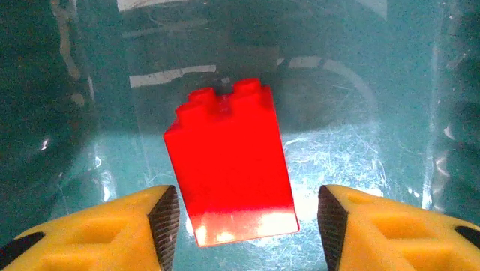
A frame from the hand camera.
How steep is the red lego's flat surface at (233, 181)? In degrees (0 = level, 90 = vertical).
3°
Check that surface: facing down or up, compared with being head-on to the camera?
down
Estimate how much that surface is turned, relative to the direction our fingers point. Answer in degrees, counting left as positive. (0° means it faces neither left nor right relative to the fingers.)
3
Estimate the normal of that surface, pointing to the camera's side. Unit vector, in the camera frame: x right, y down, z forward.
[-0.06, 0.35, -0.93]
